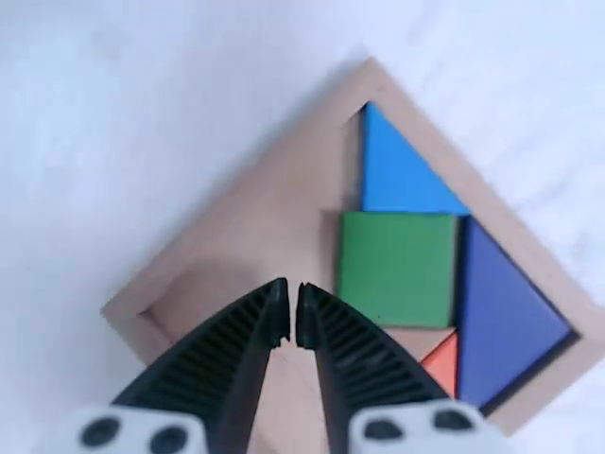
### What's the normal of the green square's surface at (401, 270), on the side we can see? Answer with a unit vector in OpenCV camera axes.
x=-0.04, y=0.07, z=-1.00

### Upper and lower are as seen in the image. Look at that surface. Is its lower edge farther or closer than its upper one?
farther

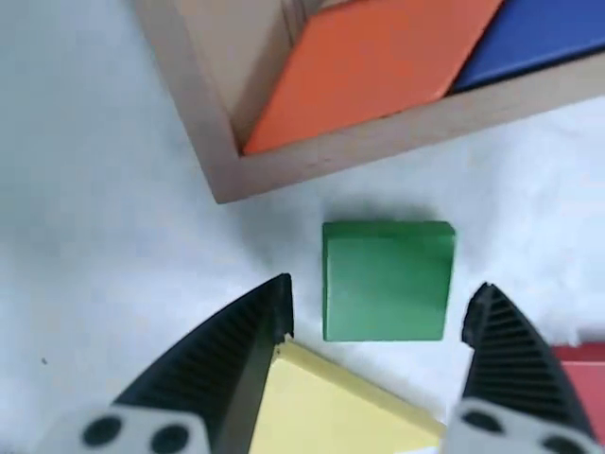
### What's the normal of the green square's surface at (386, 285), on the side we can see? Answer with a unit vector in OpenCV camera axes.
x=-0.01, y=0.36, z=-0.93

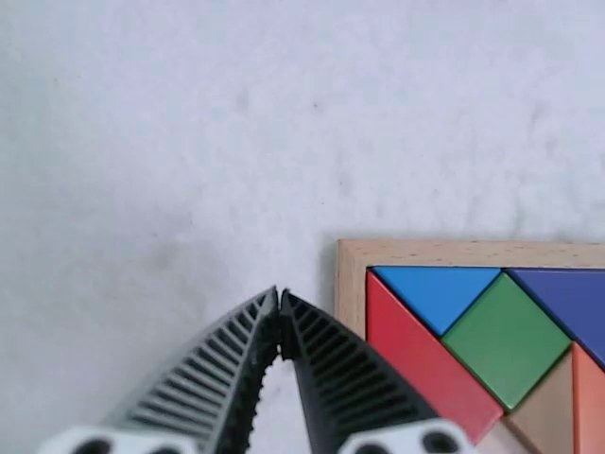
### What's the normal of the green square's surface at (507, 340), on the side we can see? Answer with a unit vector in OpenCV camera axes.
x=0.06, y=-0.13, z=-0.99

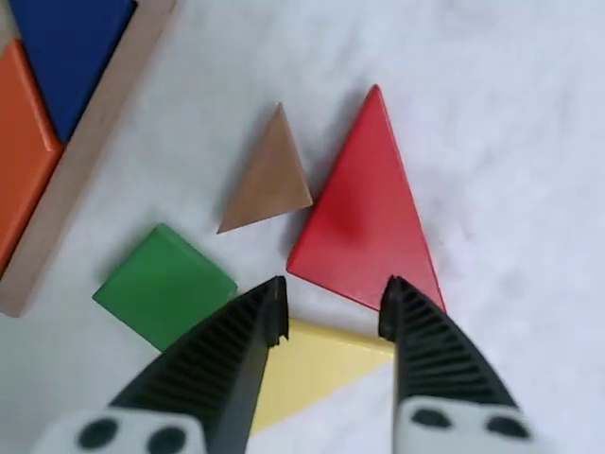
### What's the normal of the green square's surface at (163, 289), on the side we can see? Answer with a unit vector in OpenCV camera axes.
x=0.03, y=0.21, z=-0.98

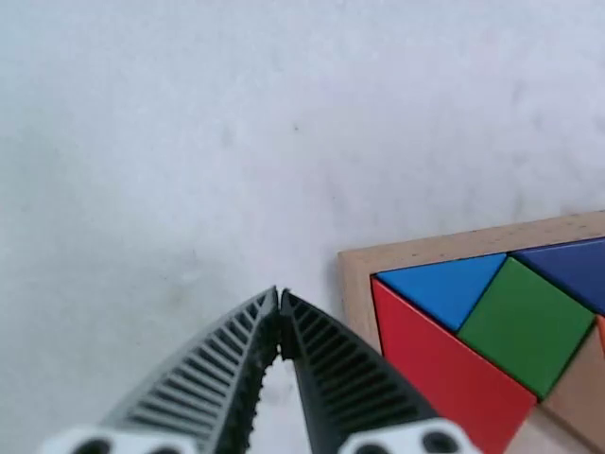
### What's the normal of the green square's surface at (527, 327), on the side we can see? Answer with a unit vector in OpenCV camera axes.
x=-0.04, y=-0.17, z=-0.98

